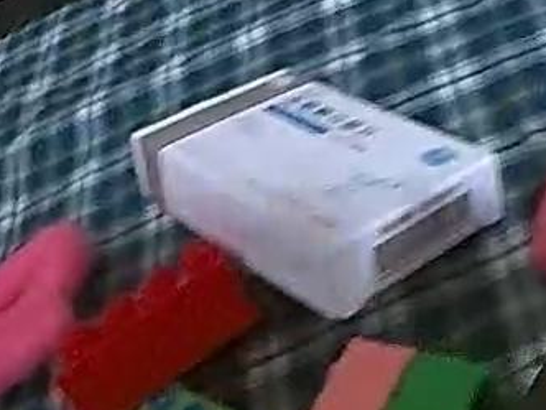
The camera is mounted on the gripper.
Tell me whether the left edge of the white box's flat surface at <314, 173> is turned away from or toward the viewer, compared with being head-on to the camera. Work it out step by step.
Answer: Normal (right, down, forward): [-0.15, -0.86, -0.48]
Result: away
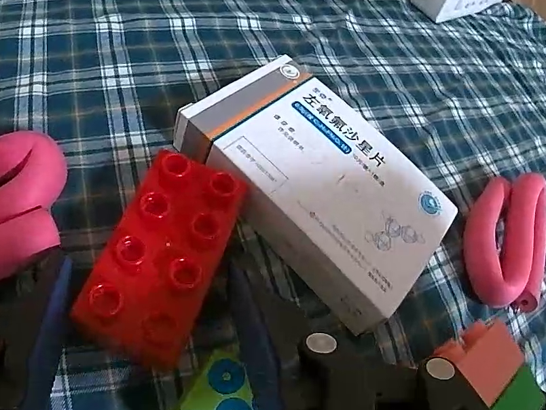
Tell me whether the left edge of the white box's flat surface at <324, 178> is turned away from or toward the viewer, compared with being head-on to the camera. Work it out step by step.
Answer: Normal (right, down, forward): [0.31, -0.49, -0.81]
Result: toward
